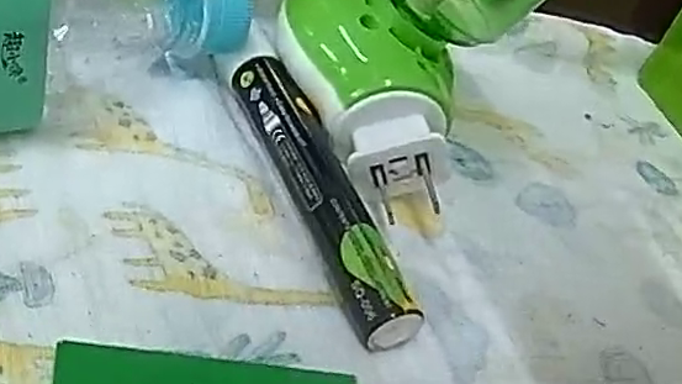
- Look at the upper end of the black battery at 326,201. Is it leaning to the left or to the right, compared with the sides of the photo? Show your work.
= Ends: upper 247,59; lower 400,345
Result: left
